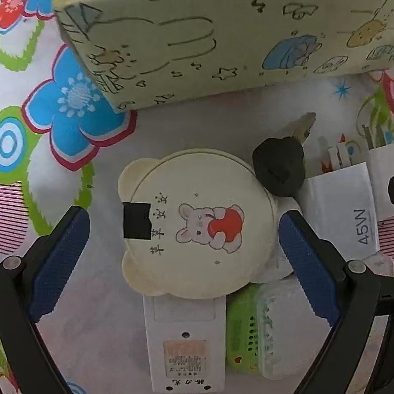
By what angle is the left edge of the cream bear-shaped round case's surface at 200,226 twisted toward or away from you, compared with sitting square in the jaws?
3° away
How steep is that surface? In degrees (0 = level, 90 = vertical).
2°
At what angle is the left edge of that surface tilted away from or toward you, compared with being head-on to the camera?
2° toward
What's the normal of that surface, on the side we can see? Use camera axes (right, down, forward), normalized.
x=0.02, y=-0.06, z=-1.00
